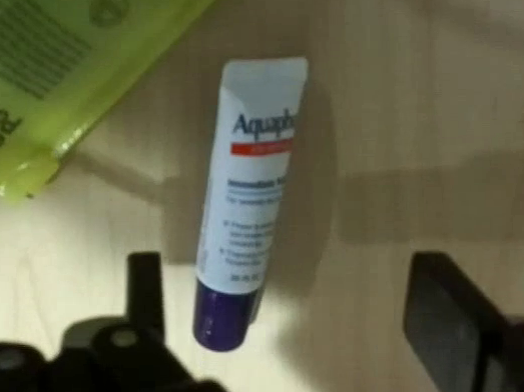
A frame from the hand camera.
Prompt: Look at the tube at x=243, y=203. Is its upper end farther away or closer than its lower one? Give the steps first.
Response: Ends: upper x=271, y=52; lower x=216, y=351
Axis, lower to upper (right, down, forward): x=0.17, y=-0.90, z=-0.40
Result: closer

